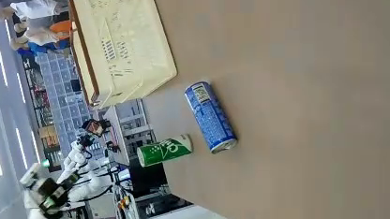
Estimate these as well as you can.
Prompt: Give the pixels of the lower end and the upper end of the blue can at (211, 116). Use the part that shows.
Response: (226, 150) and (195, 83)

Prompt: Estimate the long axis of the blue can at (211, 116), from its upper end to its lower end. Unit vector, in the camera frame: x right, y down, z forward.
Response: [0.38, 0.83, -0.42]

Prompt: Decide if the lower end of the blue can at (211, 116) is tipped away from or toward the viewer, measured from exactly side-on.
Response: Toward the viewer

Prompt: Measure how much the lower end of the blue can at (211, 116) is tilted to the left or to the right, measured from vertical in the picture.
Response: To the right by 25 degrees

